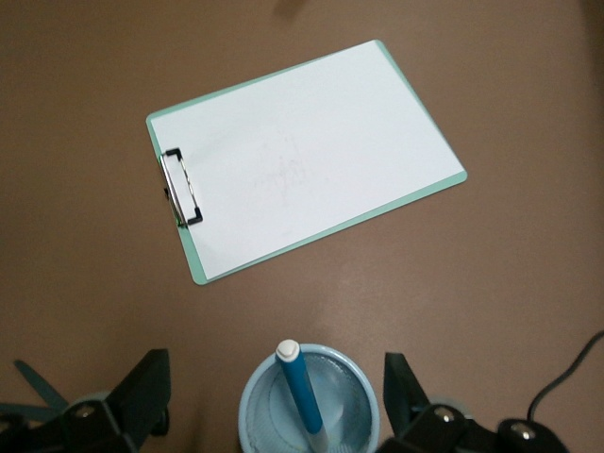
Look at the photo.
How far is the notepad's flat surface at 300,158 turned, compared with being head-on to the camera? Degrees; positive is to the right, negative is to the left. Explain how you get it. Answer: Normal (right, down, forward): [-0.02, -0.36, -0.93]
Result: -1
